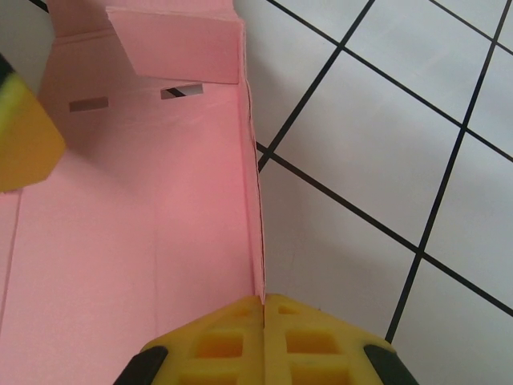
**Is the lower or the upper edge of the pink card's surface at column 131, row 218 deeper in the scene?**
the upper edge

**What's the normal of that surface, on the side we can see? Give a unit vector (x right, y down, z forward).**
(0.07, -0.32, -0.94)

